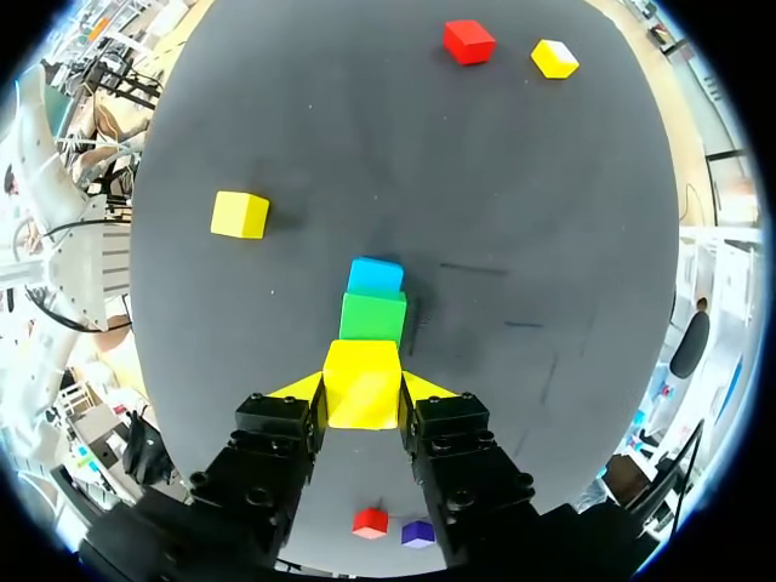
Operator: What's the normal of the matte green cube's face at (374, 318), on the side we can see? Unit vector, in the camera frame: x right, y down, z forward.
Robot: [-0.05, 0.17, -0.98]
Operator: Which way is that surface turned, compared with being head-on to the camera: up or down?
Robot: Down
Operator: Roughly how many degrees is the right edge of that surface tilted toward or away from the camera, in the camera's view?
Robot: Toward by 6 deg
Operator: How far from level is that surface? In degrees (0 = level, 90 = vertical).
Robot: 0 deg
